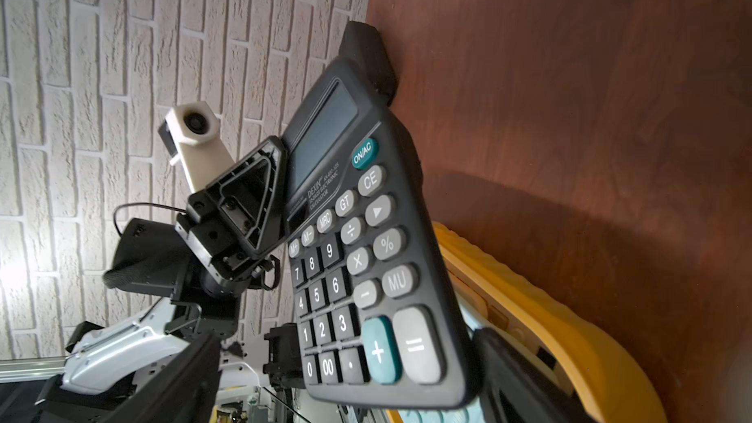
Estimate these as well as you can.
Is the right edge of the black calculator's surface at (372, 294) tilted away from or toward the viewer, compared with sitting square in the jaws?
Toward
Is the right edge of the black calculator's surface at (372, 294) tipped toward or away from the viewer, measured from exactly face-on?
Toward
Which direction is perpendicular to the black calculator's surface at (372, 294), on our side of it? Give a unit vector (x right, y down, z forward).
(-0.71, -0.14, -0.69)
